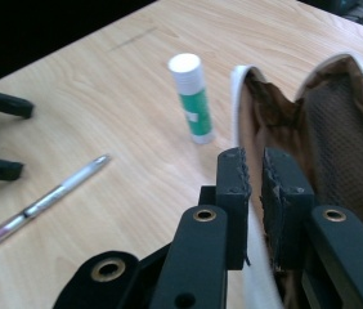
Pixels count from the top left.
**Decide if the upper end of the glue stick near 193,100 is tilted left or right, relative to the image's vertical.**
Left

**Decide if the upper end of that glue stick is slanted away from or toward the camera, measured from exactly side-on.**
Toward the camera

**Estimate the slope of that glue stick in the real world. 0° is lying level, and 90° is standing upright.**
88 degrees

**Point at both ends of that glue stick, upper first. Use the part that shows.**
181,54 and 205,143

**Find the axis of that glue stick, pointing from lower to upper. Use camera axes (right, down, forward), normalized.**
x=-0.24, y=-0.60, z=-0.76

